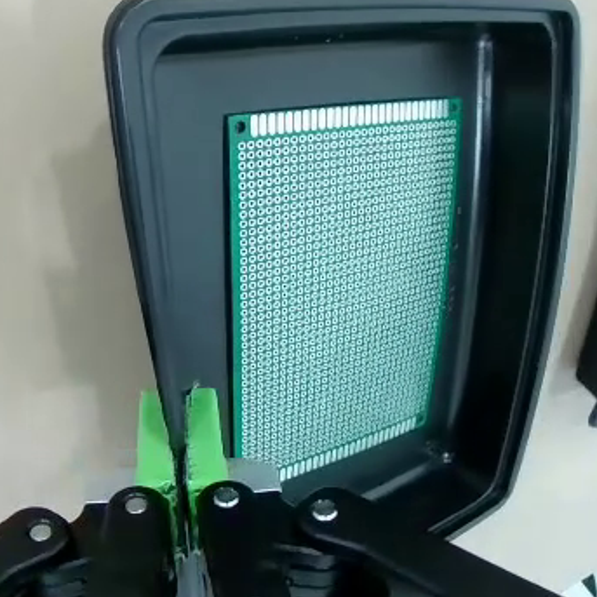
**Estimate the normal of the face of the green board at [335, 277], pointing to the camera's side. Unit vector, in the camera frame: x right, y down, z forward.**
(0.51, 0.38, -0.77)

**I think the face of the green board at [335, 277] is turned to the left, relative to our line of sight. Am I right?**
No

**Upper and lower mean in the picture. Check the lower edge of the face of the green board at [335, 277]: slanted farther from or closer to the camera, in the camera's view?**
Farther

